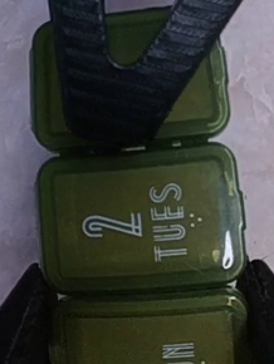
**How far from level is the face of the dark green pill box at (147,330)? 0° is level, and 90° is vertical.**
14 degrees.

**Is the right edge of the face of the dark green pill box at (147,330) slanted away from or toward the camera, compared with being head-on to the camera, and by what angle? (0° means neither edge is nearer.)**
7 degrees toward.

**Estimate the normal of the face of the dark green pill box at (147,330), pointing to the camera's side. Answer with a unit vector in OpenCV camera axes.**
(-0.14, -0.16, -0.98)

